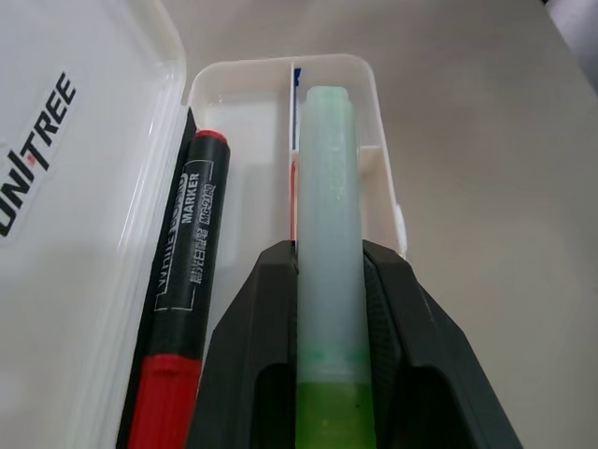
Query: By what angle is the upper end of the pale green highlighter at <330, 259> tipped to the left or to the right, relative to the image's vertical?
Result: 3 degrees left.
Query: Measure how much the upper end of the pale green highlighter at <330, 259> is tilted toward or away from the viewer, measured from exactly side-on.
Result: 31 degrees away.
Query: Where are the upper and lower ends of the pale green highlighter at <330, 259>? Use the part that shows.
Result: <321, 86> and <339, 448>
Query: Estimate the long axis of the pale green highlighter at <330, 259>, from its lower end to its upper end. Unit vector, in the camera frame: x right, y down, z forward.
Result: x=0.00, y=-0.87, z=0.50
